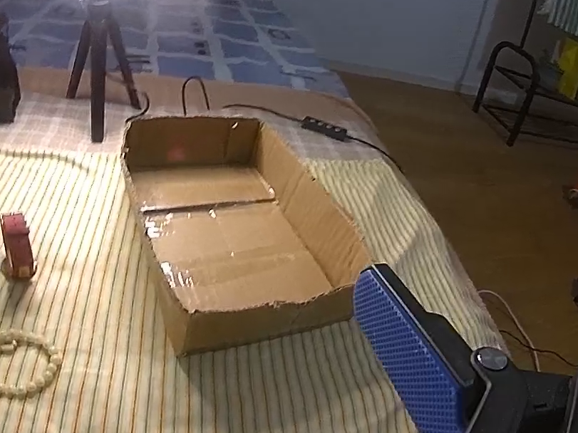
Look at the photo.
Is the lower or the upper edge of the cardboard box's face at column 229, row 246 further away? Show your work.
Normal (right, down, forward): (0.25, -0.76, -0.60)
Result: Upper.
